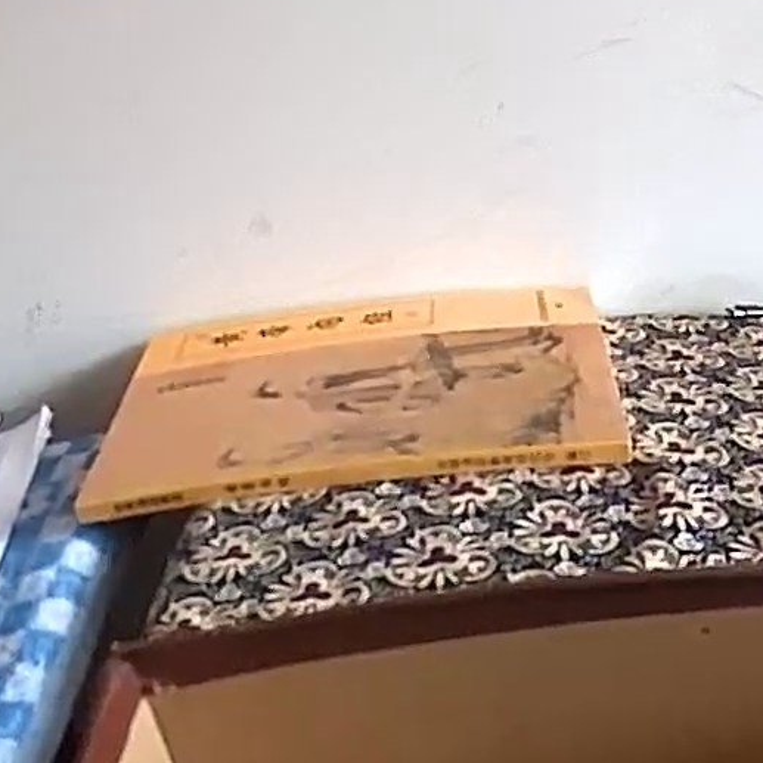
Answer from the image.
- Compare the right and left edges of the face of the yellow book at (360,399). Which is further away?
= Left
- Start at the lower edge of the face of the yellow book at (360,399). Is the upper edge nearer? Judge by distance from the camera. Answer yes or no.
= No
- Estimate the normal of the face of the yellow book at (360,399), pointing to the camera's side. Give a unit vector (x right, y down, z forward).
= [-0.15, -0.86, -0.48]
